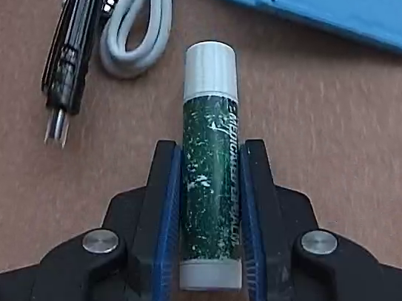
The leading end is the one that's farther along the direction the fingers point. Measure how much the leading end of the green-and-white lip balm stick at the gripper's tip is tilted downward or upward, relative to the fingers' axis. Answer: 37 deg upward
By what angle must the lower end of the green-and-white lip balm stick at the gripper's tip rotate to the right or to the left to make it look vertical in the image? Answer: 0 deg
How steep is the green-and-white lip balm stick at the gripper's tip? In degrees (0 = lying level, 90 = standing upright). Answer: 3 deg
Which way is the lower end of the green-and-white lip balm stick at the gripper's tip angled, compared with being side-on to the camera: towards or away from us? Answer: towards us
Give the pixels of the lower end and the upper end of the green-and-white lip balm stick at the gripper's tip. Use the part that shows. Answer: (210, 291) and (210, 41)
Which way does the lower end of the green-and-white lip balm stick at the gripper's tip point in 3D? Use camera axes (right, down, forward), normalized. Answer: x=-0.01, y=0.92, z=-0.40
